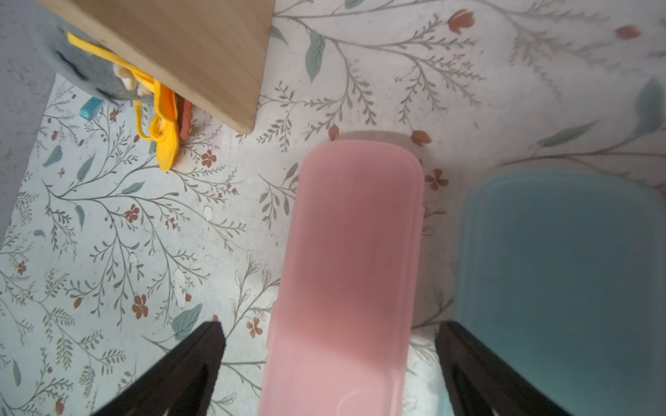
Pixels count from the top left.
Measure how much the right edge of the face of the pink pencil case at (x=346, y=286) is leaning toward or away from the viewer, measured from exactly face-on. Toward by 13°.
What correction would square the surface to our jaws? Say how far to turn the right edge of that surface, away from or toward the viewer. Turn it away from the viewer by 17°.
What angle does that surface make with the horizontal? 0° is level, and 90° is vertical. 0°.
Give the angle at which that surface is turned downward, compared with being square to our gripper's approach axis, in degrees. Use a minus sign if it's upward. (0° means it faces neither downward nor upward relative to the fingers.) -36
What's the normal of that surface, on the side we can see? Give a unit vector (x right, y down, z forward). [-0.28, -0.14, -0.95]
